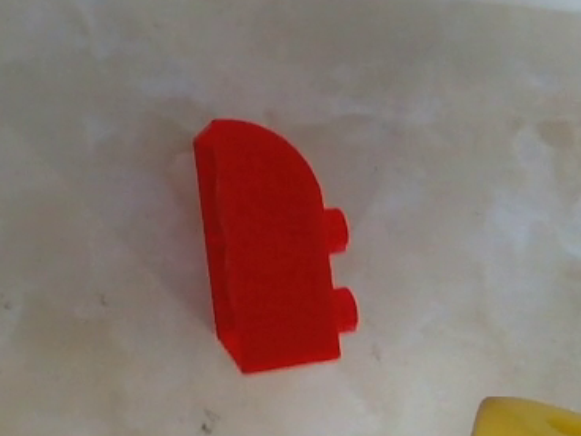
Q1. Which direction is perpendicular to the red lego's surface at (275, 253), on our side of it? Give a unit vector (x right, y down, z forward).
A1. x=0.17, y=0.04, z=-0.98

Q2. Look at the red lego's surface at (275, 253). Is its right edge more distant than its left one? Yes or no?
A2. yes

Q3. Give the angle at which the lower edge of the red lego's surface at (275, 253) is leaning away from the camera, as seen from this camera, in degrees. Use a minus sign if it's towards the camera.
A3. 6

